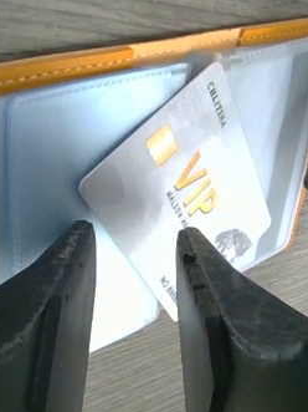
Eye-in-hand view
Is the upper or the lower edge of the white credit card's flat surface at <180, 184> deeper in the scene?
The lower edge

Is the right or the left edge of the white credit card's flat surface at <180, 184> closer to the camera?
The left edge

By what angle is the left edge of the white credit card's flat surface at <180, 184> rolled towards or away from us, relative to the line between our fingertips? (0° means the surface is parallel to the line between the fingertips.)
36 degrees towards us

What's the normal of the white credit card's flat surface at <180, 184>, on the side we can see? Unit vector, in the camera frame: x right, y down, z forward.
[0.60, 0.47, -0.64]

